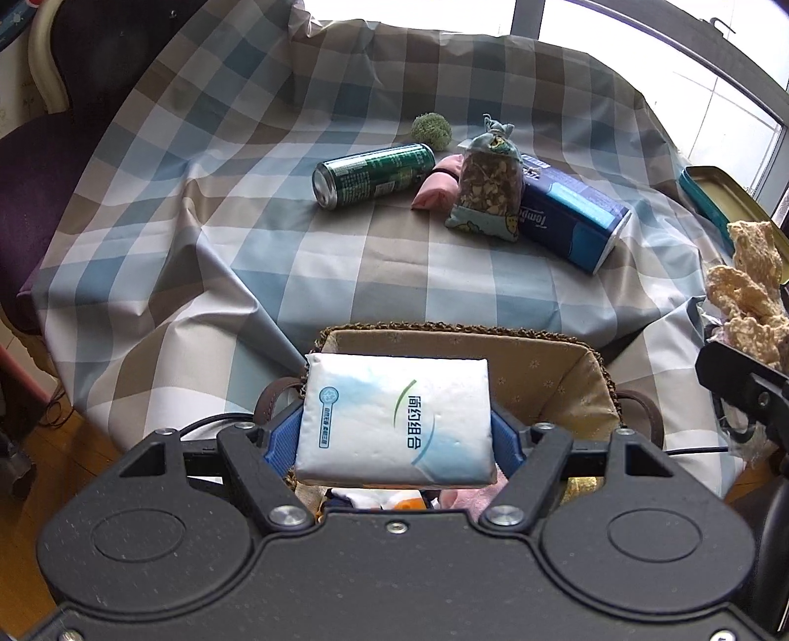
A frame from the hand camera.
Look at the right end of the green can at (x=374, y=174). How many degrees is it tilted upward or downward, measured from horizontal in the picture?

Upward by 15 deg

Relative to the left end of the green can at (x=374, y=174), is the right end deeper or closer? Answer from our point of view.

Deeper

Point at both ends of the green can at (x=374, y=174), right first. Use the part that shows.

(x=434, y=159) and (x=313, y=191)

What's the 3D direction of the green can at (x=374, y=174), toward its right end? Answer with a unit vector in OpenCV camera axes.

[0.82, -0.41, 0.40]

